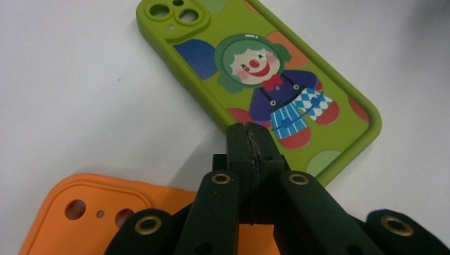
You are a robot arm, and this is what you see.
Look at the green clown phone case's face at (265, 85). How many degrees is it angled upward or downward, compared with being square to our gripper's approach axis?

42° up

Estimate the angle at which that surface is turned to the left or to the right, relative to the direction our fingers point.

7° right

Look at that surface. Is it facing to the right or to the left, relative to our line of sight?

right

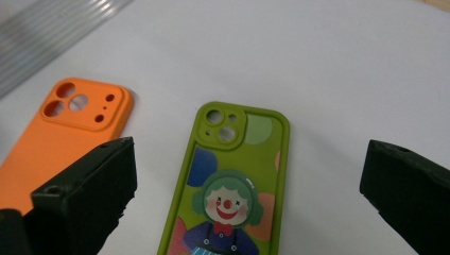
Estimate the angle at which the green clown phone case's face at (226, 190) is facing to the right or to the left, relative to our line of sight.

2° left

